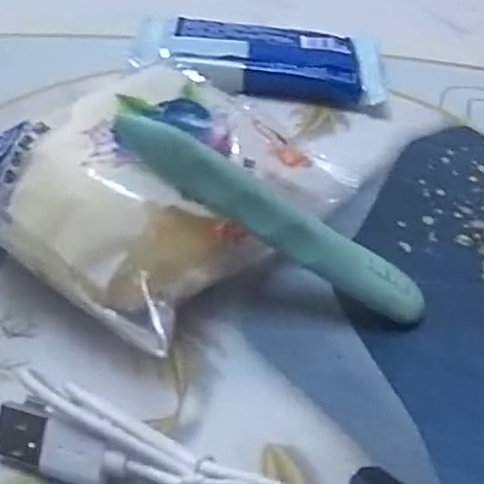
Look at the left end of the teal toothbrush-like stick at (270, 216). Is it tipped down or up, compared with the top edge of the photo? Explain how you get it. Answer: Ends: left (114, 119); right (422, 316)
Result: Up
